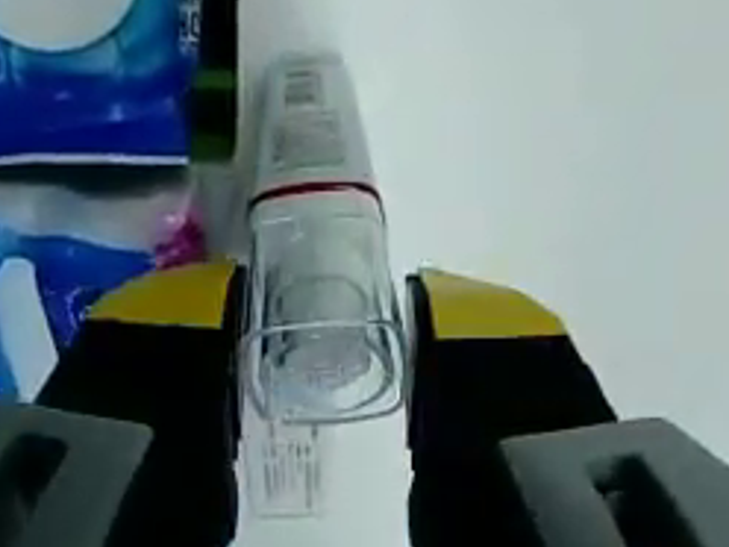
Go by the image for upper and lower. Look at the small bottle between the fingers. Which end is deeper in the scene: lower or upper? Upper.
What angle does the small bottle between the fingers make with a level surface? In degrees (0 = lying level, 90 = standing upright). 75°.
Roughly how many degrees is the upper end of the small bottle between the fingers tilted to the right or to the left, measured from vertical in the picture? Left by 3°.
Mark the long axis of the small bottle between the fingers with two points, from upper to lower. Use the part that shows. (306,56) and (328,421)
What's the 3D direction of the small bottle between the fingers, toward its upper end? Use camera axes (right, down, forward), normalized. x=-0.10, y=-0.71, z=0.70
